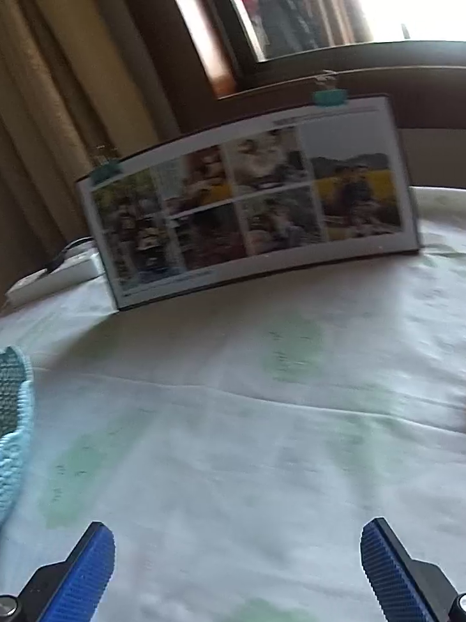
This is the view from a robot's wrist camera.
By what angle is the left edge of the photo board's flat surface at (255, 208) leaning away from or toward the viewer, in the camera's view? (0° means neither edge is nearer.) 9 degrees away.
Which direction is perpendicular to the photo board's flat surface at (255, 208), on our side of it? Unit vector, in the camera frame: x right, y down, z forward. (-0.20, 0.27, -0.94)
